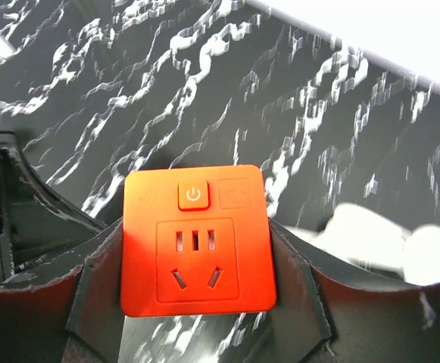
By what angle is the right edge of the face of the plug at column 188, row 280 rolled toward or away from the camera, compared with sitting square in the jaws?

toward by 2°

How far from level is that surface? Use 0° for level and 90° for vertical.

5°

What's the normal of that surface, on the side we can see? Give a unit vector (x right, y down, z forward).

(0.01, -0.37, -0.93)

